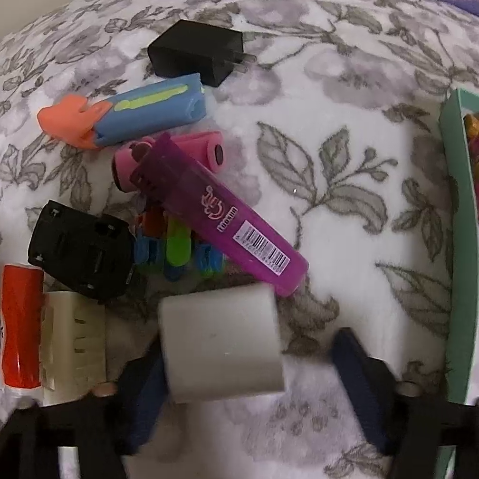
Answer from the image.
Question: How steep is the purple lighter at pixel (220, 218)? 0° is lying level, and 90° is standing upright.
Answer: 42 degrees

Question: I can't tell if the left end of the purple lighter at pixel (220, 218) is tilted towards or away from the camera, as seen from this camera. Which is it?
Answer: towards

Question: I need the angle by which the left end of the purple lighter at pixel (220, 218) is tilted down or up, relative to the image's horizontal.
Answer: up by 39 degrees

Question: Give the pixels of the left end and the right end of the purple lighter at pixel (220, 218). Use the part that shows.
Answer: (140, 153) and (300, 283)

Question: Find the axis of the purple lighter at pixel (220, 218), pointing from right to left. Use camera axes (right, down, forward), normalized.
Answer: [-0.70, -0.57, -0.43]

